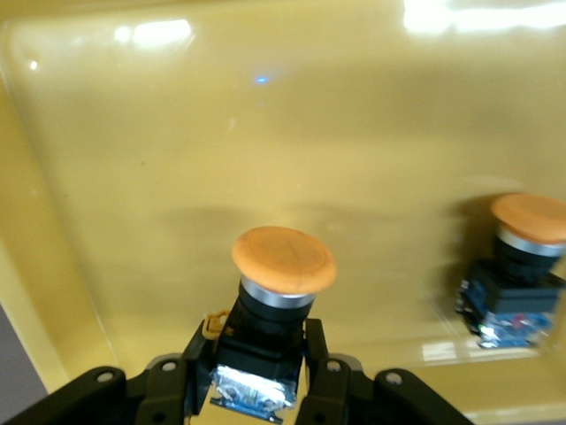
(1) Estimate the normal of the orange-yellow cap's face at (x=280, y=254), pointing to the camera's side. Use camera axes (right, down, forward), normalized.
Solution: [0.15, -0.84, -0.52]
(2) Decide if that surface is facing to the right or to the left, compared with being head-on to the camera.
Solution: Right
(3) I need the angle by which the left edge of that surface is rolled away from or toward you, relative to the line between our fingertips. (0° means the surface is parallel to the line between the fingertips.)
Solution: Toward by 9°
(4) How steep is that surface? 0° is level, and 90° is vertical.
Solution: 81°
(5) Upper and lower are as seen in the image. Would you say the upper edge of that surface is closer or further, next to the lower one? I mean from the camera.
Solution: Further
